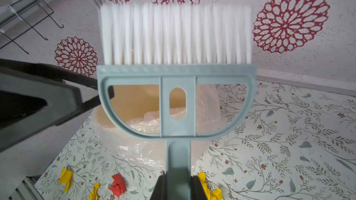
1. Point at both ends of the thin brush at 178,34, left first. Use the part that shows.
97,33 and 257,36
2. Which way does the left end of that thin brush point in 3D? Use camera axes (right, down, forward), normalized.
(-1.00, 0.01, -0.05)
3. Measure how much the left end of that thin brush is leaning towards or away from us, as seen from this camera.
Towards us by 4 degrees.
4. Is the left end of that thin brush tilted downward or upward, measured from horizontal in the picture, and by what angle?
Upward by 1 degree.
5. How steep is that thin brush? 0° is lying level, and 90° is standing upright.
16 degrees.
